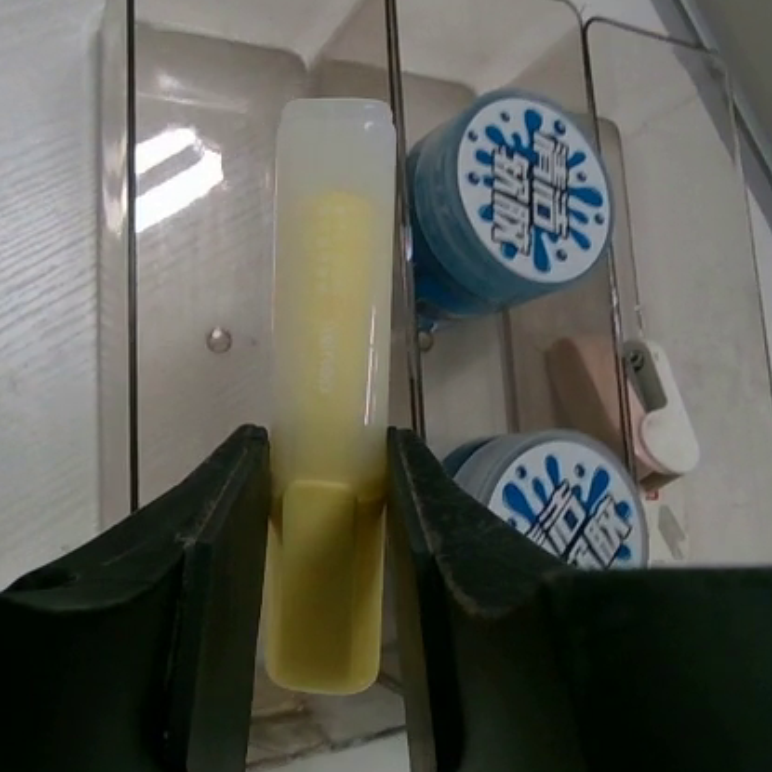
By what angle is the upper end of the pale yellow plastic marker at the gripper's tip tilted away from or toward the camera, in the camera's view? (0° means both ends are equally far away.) Toward by 1°
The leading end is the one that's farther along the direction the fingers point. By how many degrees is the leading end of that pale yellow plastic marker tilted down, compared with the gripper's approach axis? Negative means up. -38
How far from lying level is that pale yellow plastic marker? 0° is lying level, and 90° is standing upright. 8°
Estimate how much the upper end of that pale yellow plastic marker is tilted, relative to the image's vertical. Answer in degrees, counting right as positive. 0
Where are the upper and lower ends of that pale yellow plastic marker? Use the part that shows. (334, 98) and (329, 692)
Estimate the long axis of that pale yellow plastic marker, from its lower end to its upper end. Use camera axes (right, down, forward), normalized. (0.01, -1.00, -0.01)
